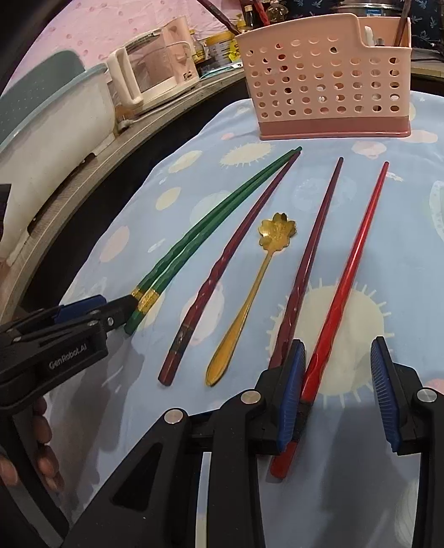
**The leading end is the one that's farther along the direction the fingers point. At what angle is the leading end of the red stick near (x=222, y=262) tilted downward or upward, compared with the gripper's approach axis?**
43° upward

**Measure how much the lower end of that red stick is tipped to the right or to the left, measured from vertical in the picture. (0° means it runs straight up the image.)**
30° to the left

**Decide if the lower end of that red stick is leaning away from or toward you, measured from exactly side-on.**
toward me

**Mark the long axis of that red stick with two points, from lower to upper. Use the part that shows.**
(x=163, y=384) and (x=300, y=150)

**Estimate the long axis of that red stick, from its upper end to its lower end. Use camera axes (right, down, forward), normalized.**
(-0.46, 0.80, -0.39)

